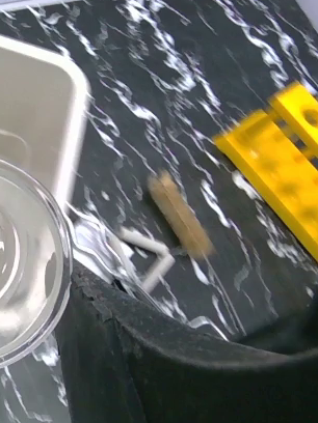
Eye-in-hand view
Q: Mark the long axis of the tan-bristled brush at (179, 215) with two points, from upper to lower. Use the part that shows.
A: (154, 175) and (205, 256)
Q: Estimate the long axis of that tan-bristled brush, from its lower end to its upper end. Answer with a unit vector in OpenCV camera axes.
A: x=-0.50, y=-0.87, z=-0.02
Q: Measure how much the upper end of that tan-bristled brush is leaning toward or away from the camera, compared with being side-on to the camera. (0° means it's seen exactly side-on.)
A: 3° toward the camera
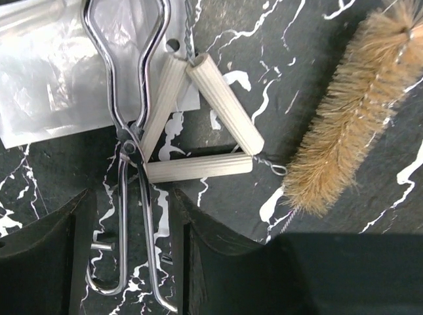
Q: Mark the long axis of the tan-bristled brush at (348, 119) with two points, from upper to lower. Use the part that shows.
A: (413, 0) and (300, 211)
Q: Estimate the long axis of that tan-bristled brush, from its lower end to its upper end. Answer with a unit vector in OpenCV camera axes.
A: x=0.22, y=-0.84, z=-0.49
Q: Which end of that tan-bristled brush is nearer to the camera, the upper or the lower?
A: the upper end
